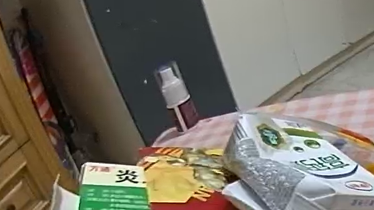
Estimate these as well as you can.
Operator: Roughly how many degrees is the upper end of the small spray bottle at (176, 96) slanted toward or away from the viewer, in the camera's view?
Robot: 5 deg toward
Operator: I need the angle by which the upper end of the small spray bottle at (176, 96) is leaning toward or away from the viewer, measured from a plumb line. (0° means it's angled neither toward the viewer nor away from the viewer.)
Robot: 8 deg away
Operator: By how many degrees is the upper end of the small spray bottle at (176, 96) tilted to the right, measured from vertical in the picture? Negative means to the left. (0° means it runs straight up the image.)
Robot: -24
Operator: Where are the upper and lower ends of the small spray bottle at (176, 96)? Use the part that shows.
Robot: (163, 64) and (191, 127)
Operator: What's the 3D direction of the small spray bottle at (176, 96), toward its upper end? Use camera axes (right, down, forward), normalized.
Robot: (-0.43, -0.89, -0.12)
